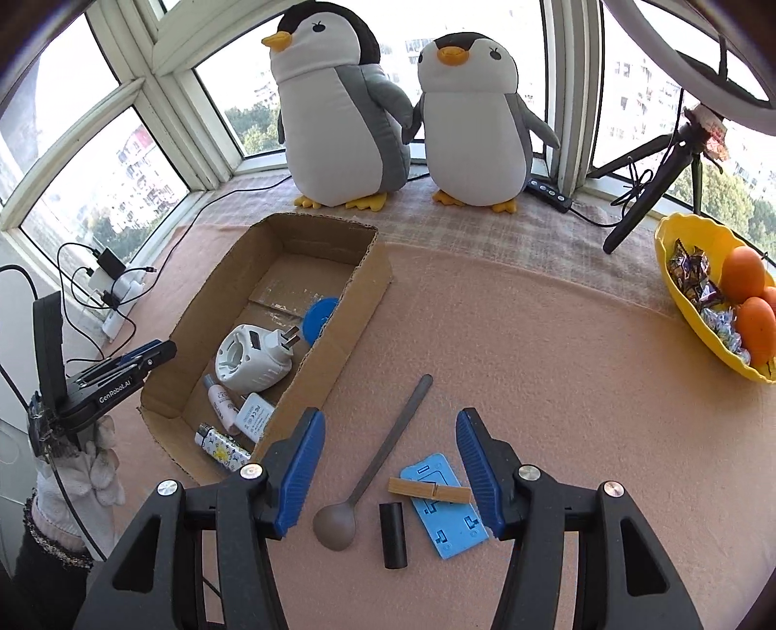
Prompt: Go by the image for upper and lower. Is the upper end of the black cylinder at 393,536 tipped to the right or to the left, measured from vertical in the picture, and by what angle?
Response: 6° to the left

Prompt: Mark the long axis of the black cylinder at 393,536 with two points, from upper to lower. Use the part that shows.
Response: 389,502 and 397,569

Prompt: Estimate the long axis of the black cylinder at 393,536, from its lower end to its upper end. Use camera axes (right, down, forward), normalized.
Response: (-0.09, -0.84, 0.54)

